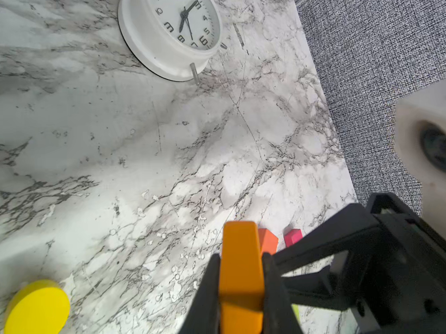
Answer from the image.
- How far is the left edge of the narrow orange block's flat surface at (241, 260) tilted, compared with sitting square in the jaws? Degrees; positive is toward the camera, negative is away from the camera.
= 4
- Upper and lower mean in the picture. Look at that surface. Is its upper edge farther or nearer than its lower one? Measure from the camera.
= Farther.
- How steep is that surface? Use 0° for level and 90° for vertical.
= 55 deg.
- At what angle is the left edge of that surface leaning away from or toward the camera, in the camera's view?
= Toward by 5 deg.
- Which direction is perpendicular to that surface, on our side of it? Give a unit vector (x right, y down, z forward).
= x=0.03, y=-0.84, z=-0.55
